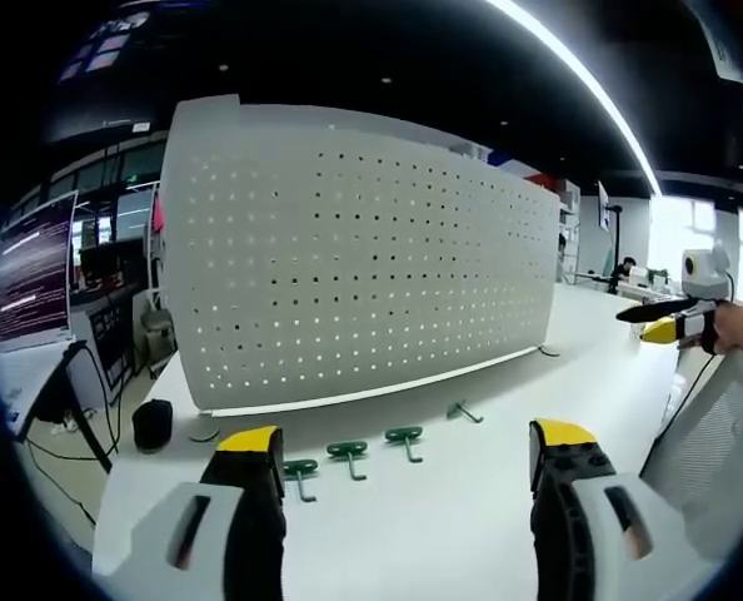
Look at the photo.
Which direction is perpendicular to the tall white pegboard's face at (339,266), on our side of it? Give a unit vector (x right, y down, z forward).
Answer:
x=0.36, y=0.22, z=-0.91
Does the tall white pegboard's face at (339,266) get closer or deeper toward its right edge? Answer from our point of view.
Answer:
deeper
